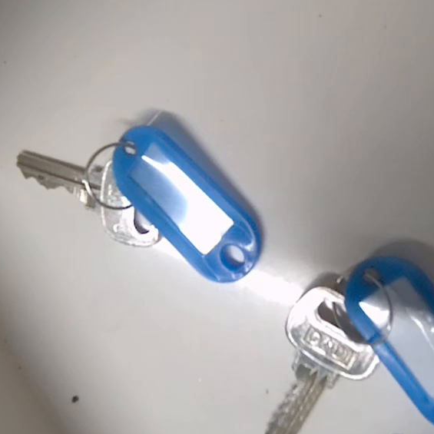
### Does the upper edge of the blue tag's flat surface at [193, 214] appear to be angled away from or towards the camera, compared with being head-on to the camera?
towards

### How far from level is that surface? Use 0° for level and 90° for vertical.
7°

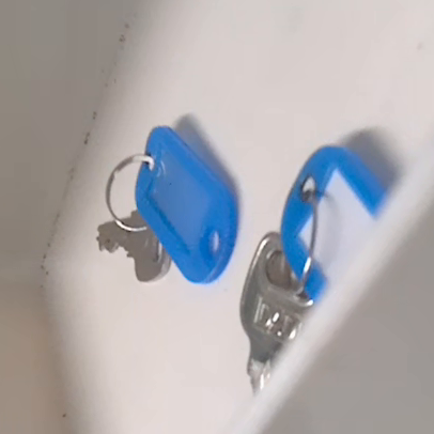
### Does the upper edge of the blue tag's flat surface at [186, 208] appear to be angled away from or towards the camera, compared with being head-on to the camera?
away

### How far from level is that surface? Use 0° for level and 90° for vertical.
5°

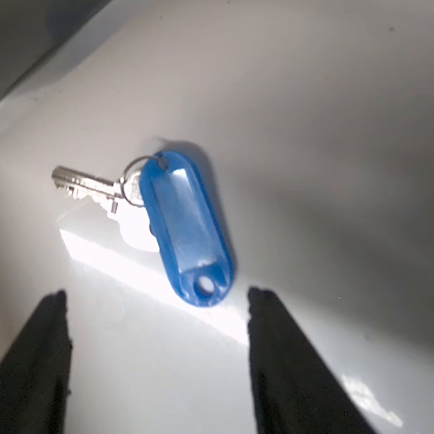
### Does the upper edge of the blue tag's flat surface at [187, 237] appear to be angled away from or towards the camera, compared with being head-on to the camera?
towards

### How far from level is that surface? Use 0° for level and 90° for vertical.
5°

